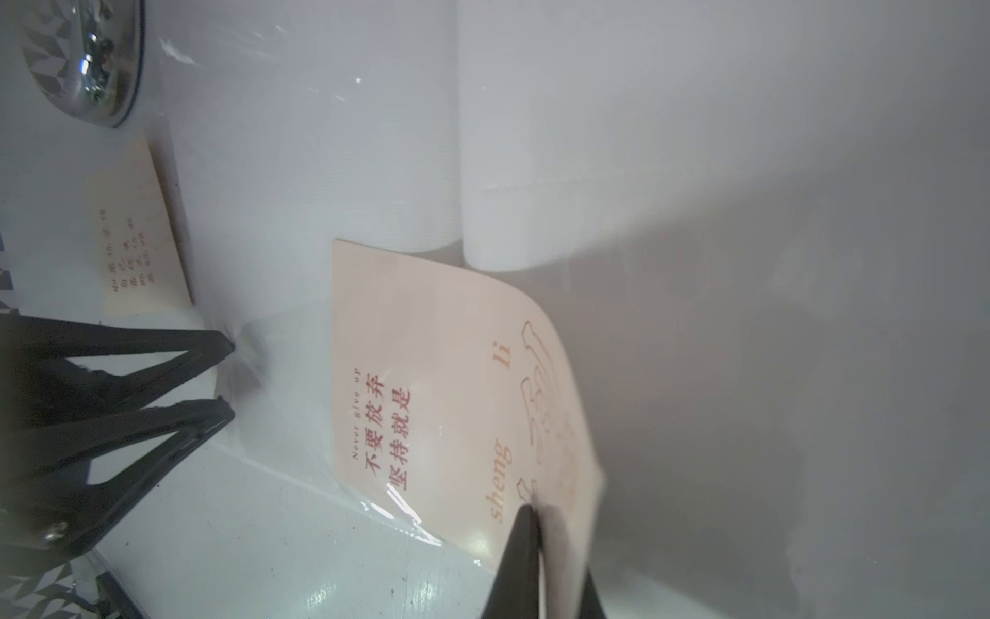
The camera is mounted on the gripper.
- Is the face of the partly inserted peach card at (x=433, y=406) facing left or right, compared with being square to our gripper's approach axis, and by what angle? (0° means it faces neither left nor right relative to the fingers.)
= left by 28 deg
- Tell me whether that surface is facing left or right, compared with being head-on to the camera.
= left
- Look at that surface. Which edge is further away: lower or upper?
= the lower edge
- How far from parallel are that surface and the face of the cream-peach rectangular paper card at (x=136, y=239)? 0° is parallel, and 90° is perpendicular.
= 2 deg
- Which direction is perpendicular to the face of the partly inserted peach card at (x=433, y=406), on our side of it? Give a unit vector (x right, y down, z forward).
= (-0.48, 0.13, -0.87)
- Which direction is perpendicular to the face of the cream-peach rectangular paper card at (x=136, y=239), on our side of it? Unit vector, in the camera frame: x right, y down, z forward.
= (-0.49, 0.10, -0.87)
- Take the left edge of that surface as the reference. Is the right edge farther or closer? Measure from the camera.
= closer
